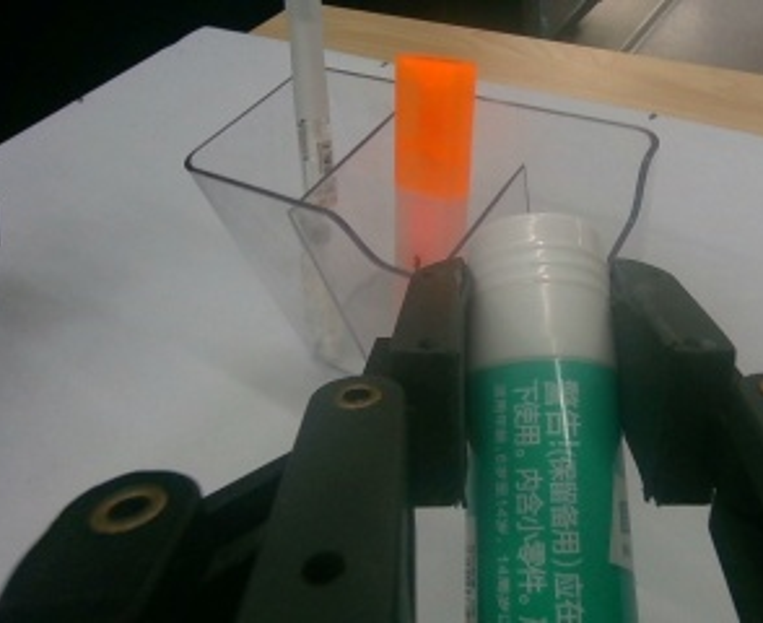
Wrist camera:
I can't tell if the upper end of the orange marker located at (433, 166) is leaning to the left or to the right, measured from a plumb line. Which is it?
To the right.

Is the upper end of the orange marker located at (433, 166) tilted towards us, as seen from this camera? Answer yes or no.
Yes.

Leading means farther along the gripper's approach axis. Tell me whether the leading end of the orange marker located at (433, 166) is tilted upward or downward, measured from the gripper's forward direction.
Downward.

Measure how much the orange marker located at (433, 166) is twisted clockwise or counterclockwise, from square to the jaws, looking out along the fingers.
Clockwise by 6°.

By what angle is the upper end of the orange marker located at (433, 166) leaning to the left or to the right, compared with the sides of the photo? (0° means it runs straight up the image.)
To the right by 3°.

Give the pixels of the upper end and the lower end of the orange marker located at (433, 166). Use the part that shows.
(439, 57) and (427, 267)

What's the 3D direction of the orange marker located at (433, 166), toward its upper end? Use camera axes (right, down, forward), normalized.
[0.00, -0.82, -0.57]

